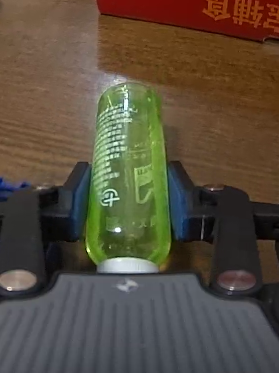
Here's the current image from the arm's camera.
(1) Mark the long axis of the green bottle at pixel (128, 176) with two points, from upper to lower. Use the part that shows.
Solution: (127, 81) and (129, 271)
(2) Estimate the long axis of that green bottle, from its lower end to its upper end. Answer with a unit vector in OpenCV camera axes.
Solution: (-0.03, -0.84, 0.54)
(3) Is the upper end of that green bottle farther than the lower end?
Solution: Yes
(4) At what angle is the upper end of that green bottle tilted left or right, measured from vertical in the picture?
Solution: 1° left
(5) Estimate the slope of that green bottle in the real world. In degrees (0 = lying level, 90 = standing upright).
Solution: 1°
